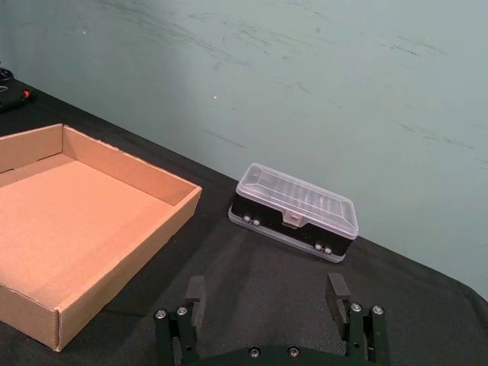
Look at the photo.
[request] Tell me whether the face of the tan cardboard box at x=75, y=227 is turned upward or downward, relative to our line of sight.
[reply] upward
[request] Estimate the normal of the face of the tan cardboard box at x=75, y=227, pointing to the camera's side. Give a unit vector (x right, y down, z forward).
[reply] (0.31, -0.84, -0.44)
